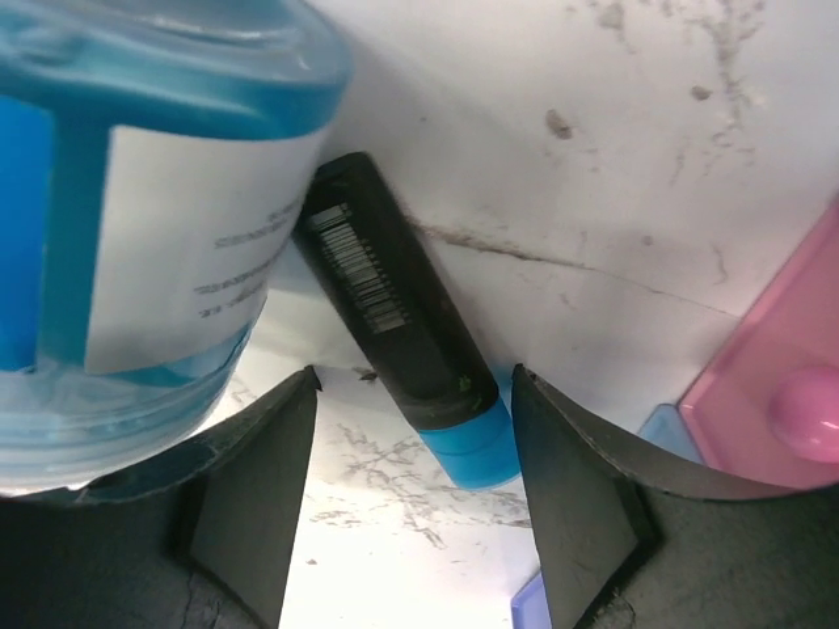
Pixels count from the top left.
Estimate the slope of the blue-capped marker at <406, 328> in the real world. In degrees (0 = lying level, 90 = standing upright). 5 degrees
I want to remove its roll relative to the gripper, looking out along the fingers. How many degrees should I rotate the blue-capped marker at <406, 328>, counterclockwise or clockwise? turn it CW by 27 degrees
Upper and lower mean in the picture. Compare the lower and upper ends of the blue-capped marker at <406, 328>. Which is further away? lower
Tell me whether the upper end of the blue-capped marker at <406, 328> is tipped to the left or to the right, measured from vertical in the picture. left
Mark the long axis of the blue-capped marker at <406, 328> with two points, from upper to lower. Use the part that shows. <313, 171> and <500, 485>
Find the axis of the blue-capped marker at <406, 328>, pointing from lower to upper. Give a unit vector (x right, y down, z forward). x=-0.43, y=-0.76, z=-0.48
